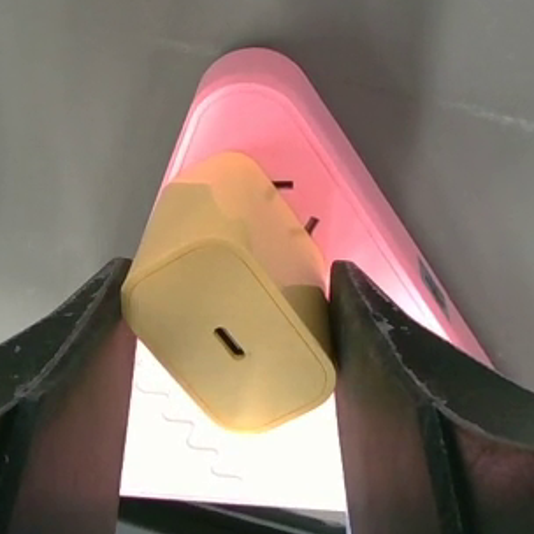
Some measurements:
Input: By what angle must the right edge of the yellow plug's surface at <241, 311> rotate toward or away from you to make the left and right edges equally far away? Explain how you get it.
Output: Normal (right, down, forward): x=0.01, y=0.49, z=-0.87
Result: turn it 2 deg away from me
